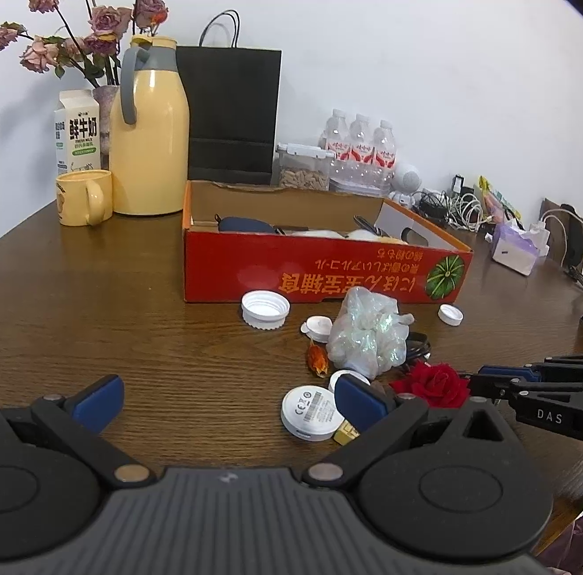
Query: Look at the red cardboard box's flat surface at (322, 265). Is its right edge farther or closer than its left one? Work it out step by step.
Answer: Normal (right, down, forward): (0.25, 0.53, -0.81)
Result: Farther.
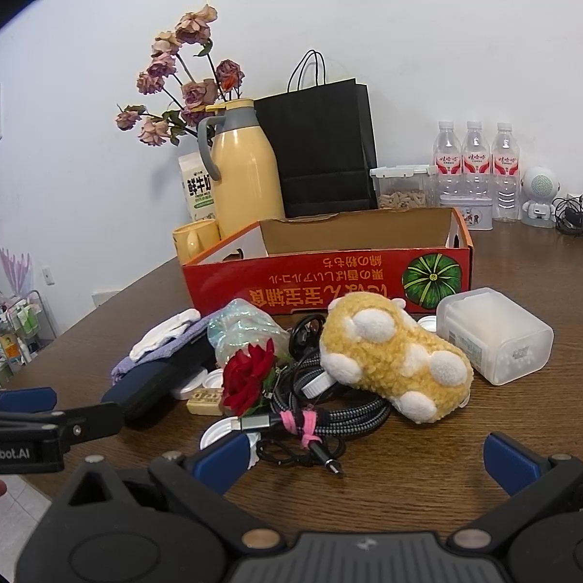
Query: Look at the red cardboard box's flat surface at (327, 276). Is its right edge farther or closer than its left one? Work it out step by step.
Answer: Normal (right, down, forward): (-0.32, 0.44, -0.84)
Result: Closer.
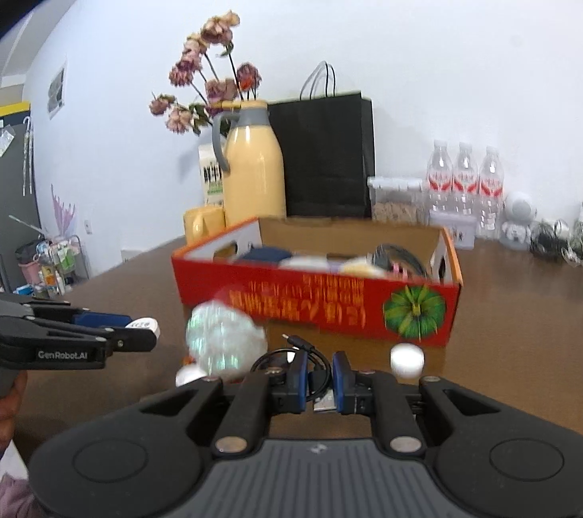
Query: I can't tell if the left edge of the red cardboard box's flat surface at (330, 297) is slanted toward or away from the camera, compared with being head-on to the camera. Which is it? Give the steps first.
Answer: Normal (right, down, forward): (-0.39, 0.36, -0.85)
Result: Away.
